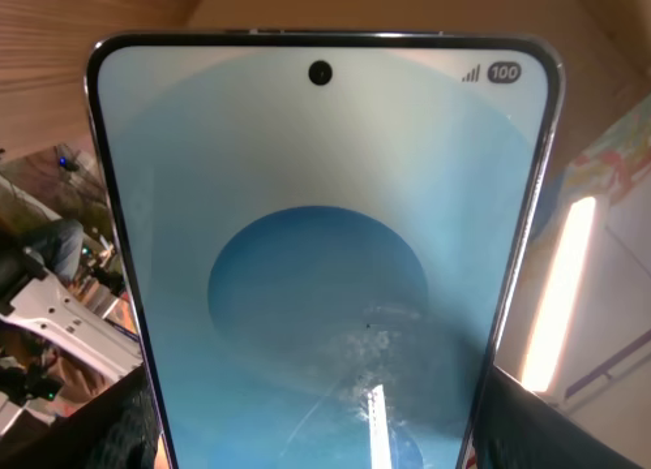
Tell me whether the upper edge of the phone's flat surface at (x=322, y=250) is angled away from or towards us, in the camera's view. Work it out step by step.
Normal (right, down, forward): x=-0.02, y=0.37, z=-0.93
Result: towards us
